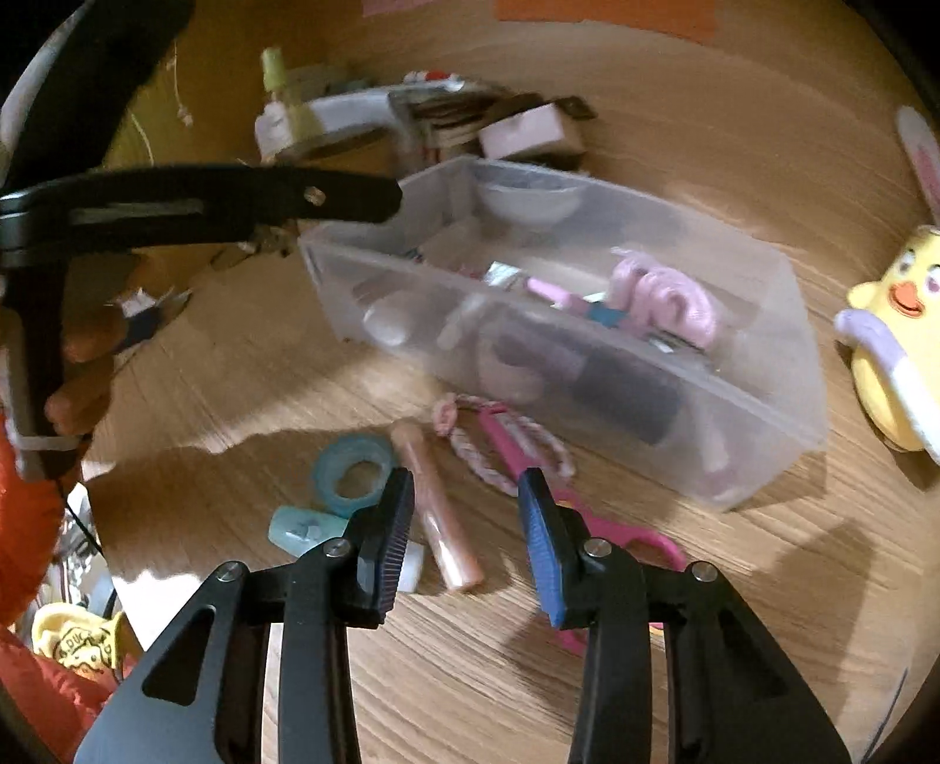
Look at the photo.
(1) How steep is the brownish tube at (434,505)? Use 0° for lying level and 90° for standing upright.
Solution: 2 degrees
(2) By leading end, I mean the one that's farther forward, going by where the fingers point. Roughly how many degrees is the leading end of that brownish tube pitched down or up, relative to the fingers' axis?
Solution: 36 degrees up
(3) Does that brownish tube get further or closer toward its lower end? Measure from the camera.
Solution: closer
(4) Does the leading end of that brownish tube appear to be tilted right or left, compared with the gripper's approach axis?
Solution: left
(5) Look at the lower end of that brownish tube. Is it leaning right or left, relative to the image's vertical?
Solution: right
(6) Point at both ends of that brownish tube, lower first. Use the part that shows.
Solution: (467,589) and (404,418)
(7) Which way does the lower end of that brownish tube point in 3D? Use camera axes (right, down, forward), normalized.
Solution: x=0.36, y=0.72, z=-0.60
